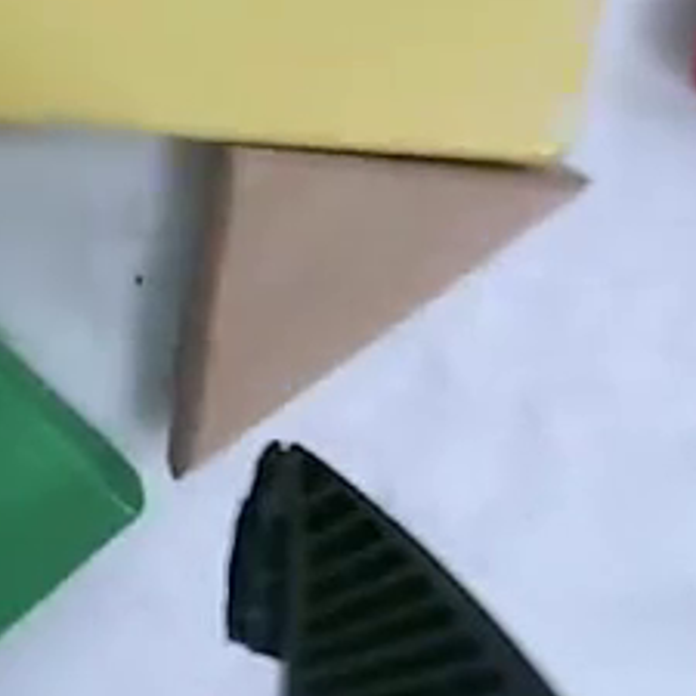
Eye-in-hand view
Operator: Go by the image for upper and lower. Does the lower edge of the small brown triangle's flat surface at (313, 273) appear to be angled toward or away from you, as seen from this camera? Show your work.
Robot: Normal (right, down, forward): (0.23, 0.36, -0.90)
Result: Away
